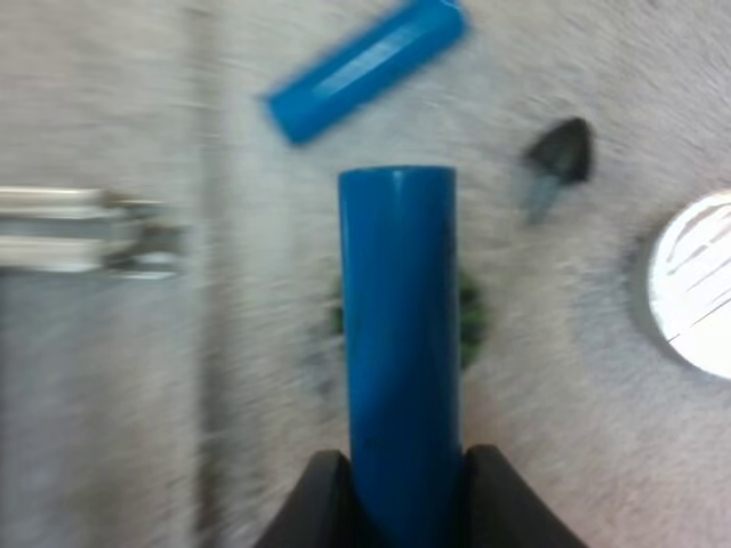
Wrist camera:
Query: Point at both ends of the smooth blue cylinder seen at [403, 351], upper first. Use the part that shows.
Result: [395, 167] and [411, 547]
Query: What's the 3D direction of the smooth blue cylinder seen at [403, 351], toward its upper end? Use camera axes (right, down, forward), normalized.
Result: [-0.05, -1.00, -0.08]
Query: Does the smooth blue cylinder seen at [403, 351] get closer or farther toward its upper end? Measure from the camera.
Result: Closer.
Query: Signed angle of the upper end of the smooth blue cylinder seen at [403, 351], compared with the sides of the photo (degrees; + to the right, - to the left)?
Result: -2
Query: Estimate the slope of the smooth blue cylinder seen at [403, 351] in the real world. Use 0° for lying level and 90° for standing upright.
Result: 5°.
